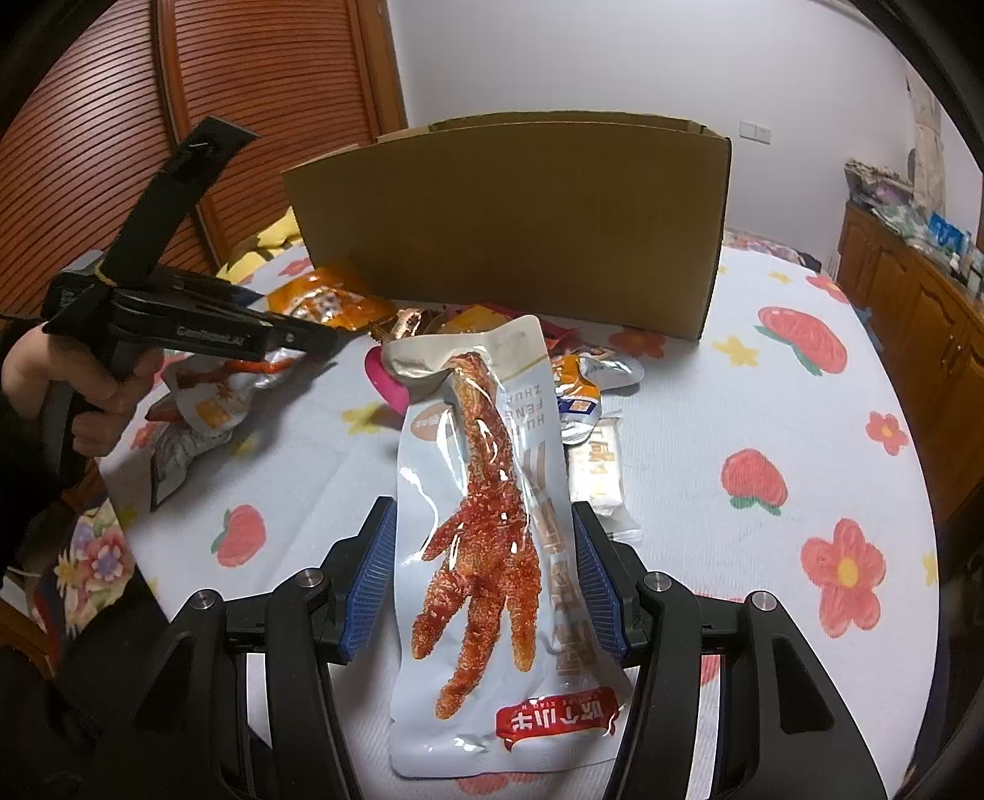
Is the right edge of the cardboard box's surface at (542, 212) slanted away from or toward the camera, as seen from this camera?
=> toward
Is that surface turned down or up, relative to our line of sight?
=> down
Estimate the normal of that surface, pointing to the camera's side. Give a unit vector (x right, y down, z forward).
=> (-0.38, 0.71, -0.59)
